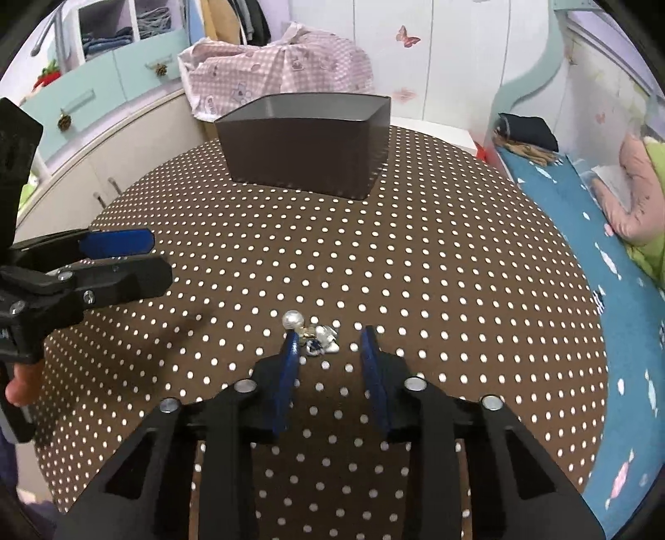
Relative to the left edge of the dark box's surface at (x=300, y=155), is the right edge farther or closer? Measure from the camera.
Closer.

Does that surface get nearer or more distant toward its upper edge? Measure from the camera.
Nearer.

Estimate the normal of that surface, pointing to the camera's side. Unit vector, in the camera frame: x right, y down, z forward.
(-0.37, 0.74, -0.56)

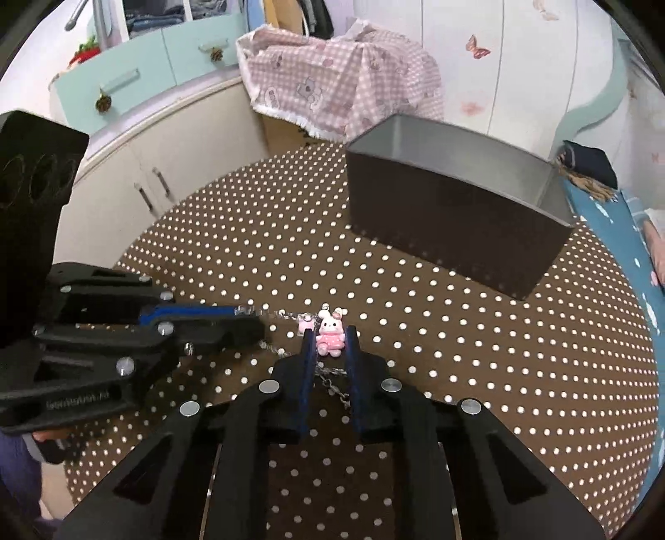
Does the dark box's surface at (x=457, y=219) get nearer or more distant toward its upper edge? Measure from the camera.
Nearer.

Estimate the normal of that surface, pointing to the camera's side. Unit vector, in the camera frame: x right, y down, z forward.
(-0.52, 0.70, -0.49)

